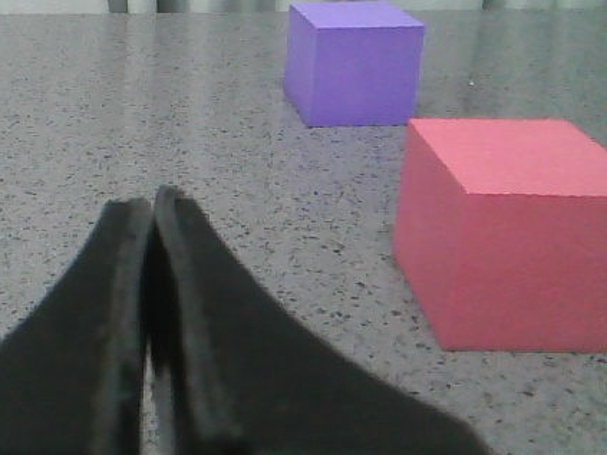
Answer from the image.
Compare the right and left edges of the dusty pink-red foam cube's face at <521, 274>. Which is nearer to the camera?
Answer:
The left edge
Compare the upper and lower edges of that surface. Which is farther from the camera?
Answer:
The lower edge
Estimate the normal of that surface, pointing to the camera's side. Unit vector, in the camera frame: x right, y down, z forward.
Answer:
[0.13, 0.52, -0.84]
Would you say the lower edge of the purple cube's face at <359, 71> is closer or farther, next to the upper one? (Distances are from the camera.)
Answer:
Farther
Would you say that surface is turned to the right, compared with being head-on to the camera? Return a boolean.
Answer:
True
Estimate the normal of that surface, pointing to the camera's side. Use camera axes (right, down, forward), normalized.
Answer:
[0.24, 0.53, -0.82]
